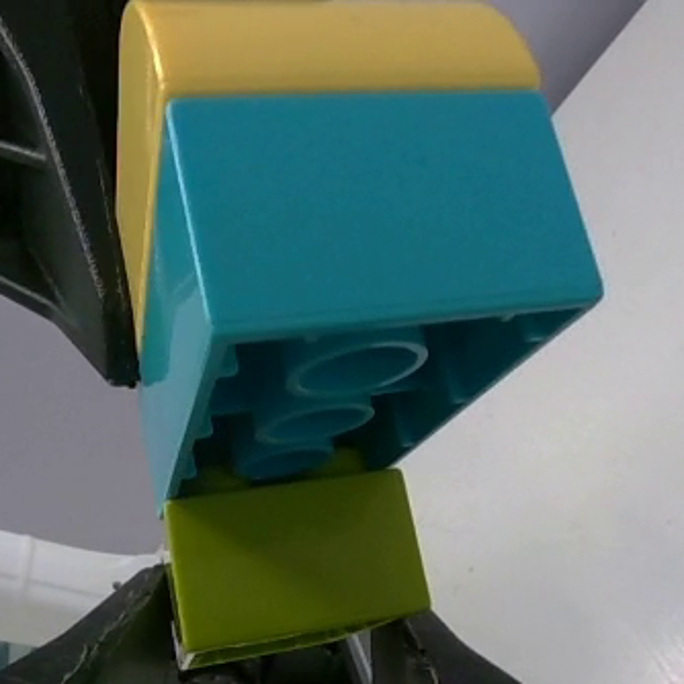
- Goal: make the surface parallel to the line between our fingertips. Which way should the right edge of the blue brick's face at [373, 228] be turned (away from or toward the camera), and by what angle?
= Turn it 9° toward the camera
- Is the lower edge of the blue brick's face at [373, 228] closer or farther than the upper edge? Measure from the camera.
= Closer
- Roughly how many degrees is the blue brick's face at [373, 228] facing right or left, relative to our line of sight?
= 15° right
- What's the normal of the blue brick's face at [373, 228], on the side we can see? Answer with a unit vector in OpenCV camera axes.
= (0.20, -0.38, -0.90)
